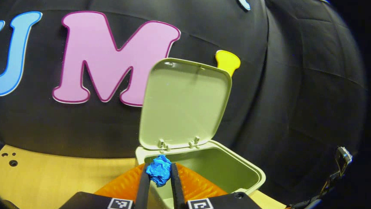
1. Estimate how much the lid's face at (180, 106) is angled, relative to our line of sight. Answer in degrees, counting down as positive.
22
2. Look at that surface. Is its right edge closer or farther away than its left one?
Farther away
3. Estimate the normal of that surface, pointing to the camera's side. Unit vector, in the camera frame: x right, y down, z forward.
x=0.47, y=0.32, z=-0.82
